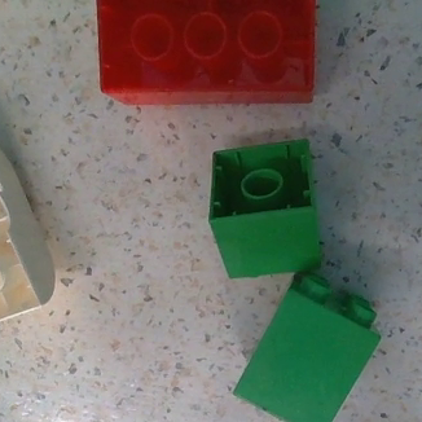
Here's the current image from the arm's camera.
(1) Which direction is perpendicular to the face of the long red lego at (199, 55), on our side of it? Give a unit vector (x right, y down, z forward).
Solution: [-0.19, -0.04, -0.98]
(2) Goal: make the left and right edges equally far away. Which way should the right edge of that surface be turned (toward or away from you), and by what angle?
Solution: Turn it 12 degrees away from me
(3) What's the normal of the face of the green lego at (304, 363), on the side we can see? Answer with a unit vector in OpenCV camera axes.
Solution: [-0.19, 0.01, -0.98]
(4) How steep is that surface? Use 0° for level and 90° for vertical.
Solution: 1 degree
